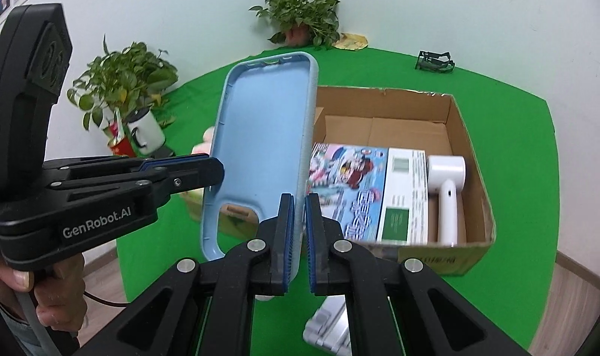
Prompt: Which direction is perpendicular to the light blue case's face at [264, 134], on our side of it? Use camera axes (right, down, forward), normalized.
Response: [-0.35, -0.15, -0.92]

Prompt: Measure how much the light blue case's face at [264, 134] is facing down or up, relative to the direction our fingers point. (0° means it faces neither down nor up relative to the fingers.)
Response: up by 34°

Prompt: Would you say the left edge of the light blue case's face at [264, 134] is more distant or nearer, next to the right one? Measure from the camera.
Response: more distant

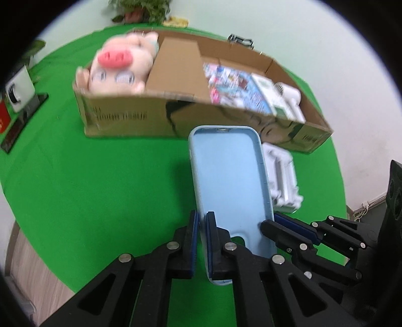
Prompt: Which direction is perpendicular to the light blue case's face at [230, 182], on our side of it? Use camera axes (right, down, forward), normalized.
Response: [0.21, -0.22, -0.95]

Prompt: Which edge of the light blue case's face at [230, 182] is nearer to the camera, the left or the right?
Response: the left edge

